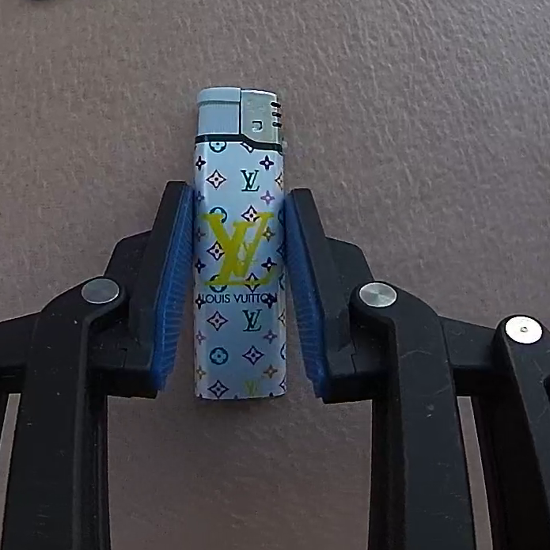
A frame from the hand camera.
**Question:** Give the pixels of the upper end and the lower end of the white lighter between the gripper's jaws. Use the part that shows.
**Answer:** (233,87) and (244,399)

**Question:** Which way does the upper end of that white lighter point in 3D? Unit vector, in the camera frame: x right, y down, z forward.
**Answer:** [-0.05, -1.00, -0.04]

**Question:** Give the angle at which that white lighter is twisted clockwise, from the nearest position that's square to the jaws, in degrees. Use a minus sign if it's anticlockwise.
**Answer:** -3

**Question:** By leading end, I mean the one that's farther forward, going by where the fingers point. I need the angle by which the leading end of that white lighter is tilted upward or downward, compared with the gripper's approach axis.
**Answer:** Up by 53 deg.

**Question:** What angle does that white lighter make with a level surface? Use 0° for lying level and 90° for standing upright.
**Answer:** 1 deg.

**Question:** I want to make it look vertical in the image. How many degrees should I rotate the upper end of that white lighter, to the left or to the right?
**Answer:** Turn it right by 2 deg.

